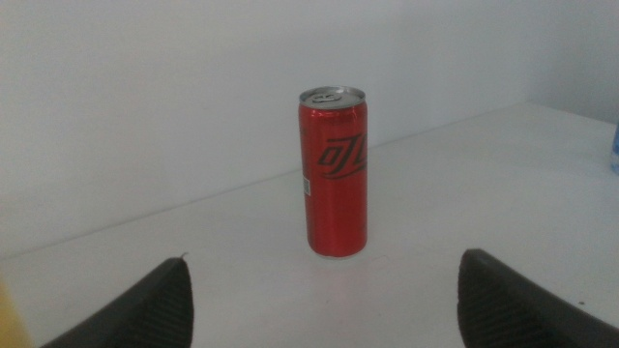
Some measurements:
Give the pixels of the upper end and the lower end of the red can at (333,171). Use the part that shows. (329,86) and (338,256)
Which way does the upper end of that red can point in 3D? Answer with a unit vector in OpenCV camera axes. x=-0.07, y=-0.86, z=-0.50
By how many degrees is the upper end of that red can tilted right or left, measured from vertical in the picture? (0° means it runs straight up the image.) 3° left
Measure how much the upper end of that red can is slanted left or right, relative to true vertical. 0°
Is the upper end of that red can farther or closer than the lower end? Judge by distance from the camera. closer
